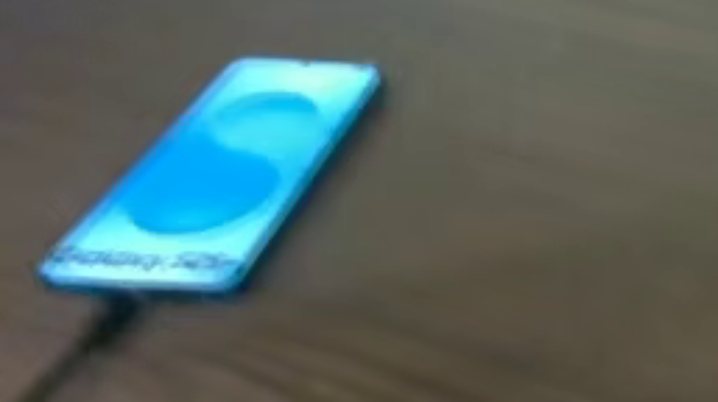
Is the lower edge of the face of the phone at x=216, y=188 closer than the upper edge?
Yes.
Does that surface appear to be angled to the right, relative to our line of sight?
No.
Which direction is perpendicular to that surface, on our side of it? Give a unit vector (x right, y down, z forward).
x=-0.26, y=-0.74, z=-0.62
